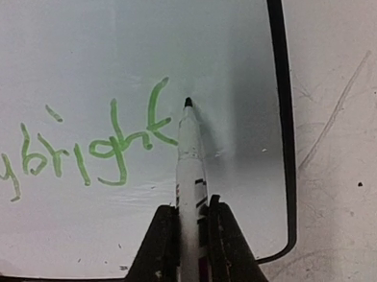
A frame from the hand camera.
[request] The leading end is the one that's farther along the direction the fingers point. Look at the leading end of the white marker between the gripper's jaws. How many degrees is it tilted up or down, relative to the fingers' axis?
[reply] 8 degrees down
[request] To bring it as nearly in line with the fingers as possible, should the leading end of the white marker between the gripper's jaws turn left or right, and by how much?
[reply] turn it 1 degree right
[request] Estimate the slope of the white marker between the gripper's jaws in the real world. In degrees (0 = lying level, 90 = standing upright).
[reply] 32 degrees
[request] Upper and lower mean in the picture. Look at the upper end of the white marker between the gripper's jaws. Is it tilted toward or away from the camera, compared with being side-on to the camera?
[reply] away from the camera
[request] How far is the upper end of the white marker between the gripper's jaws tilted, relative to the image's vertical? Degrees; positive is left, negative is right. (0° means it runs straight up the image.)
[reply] 1
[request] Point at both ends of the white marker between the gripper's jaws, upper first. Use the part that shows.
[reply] column 190, row 98 and column 194, row 281
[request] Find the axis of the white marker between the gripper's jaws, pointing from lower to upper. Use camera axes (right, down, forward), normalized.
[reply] [0.00, -0.55, 0.84]
